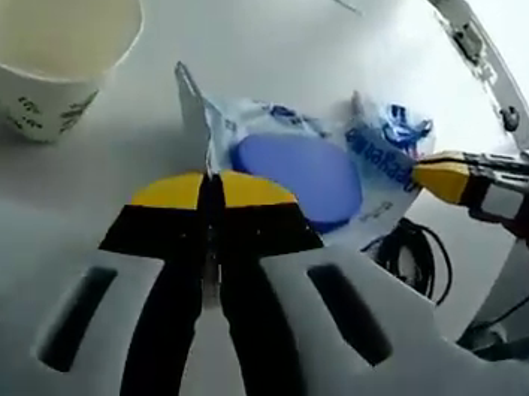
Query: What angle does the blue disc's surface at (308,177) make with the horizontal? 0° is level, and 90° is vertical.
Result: 9 degrees
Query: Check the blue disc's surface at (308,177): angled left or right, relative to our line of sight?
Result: right
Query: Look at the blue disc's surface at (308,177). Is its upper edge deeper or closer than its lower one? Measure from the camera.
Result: deeper
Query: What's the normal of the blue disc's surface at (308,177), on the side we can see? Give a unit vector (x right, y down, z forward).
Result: [0.52, -0.36, -0.77]
